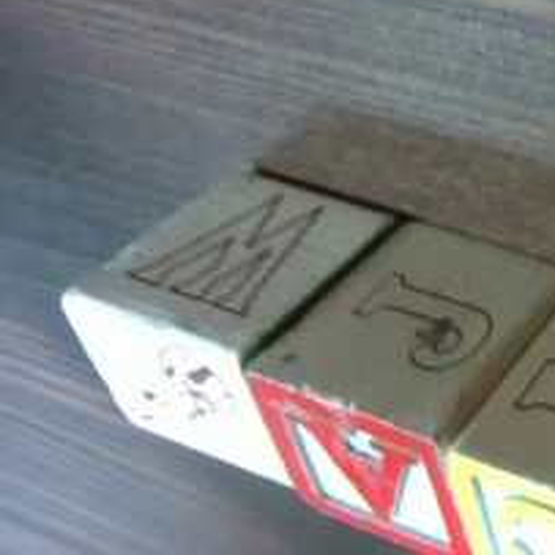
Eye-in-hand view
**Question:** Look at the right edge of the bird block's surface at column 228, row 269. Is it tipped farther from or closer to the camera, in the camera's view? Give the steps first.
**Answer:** Normal (right, down, forward): (-0.26, -0.71, -0.65)
Result: Closer

